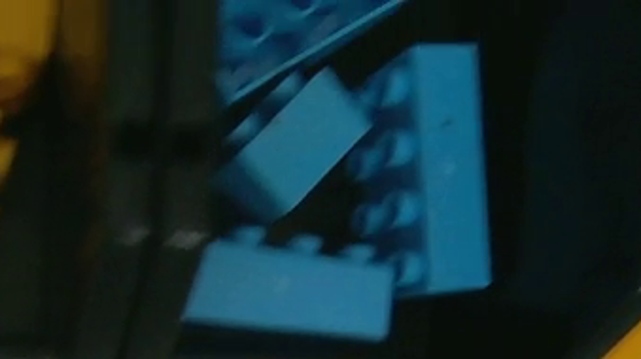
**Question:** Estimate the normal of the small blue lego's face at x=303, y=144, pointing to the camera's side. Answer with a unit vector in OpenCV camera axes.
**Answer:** x=0.48, y=-0.23, z=-0.85

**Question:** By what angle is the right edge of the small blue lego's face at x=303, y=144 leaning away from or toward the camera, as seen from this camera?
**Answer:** Away by 28 deg.

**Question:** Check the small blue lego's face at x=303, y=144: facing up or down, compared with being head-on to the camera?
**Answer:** Up.

